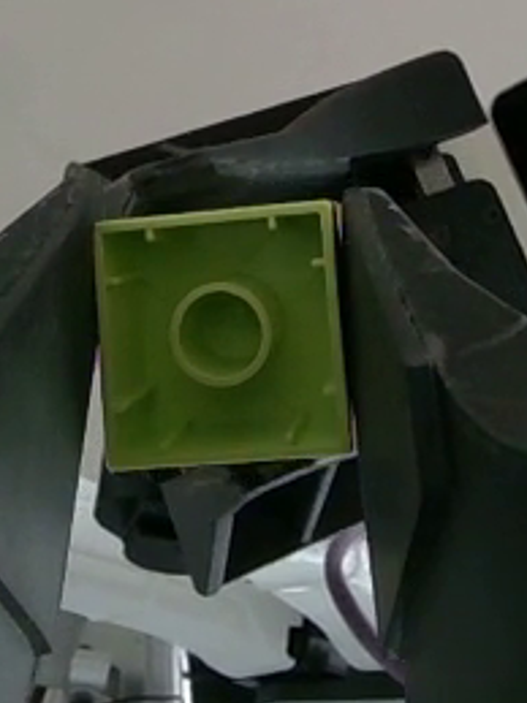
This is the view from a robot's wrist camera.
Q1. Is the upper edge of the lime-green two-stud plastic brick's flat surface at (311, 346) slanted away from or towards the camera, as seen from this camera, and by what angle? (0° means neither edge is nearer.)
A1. 6° towards the camera.

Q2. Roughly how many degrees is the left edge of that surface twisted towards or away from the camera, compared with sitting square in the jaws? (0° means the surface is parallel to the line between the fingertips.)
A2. 4° away from the camera.

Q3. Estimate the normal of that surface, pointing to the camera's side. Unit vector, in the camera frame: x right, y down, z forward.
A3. (-0.09, 0.12, -0.99)

